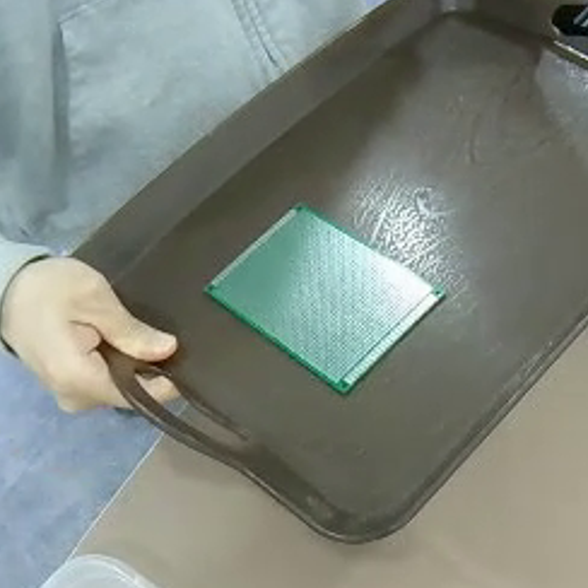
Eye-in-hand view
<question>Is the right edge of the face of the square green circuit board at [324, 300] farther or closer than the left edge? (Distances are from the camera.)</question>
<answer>closer</answer>
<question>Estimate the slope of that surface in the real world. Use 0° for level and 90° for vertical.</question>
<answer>3 degrees</answer>
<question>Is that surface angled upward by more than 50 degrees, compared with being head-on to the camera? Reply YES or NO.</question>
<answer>NO</answer>
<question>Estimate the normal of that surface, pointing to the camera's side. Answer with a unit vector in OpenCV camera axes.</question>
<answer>x=-0.25, y=-0.61, z=-0.75</answer>
